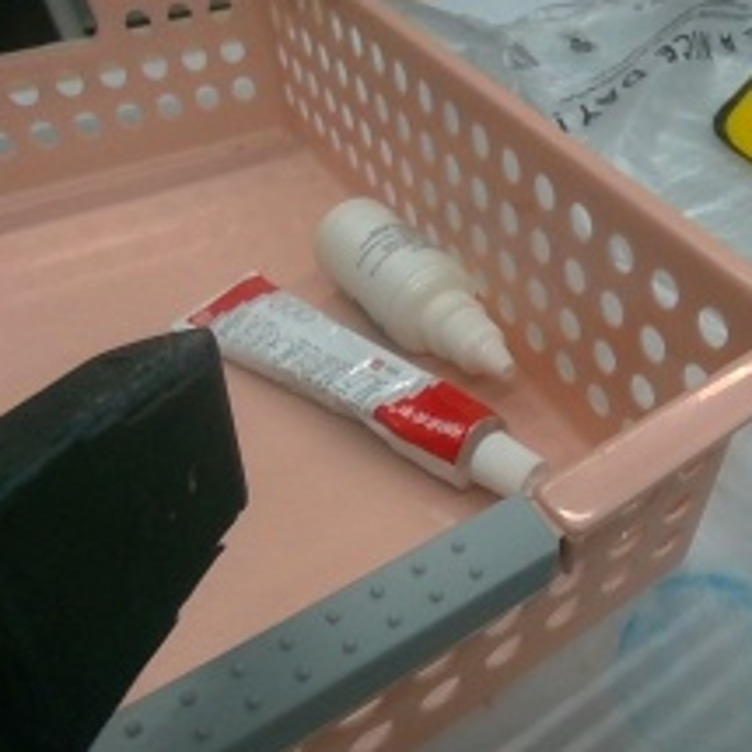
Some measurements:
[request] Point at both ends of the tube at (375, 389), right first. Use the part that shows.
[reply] (534, 480) and (198, 288)
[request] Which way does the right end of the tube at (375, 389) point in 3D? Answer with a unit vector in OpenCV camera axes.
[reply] [0.68, 0.39, -0.62]
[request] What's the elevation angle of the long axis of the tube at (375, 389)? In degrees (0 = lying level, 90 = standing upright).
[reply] 5 degrees
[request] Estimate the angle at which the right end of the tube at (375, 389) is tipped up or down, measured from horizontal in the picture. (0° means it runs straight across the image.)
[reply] 30 degrees down
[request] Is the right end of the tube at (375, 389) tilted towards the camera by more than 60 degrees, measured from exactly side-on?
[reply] No
